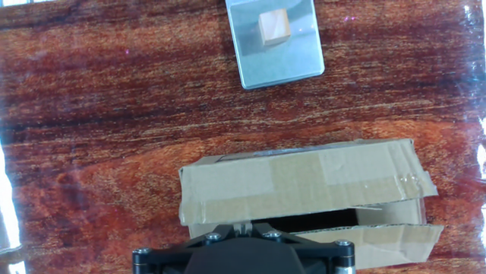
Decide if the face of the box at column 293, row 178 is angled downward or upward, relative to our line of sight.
up
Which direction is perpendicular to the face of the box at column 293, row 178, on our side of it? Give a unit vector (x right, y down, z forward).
[-0.10, -0.54, -0.83]
